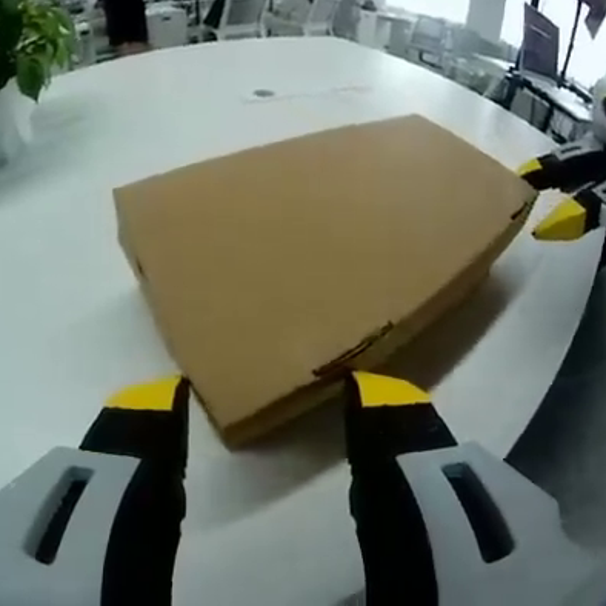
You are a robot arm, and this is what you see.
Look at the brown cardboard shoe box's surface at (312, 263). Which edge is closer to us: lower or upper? lower
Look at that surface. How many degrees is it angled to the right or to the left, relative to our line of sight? 10° right
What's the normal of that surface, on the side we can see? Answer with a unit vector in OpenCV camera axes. x=0.11, y=-0.56, z=-0.82
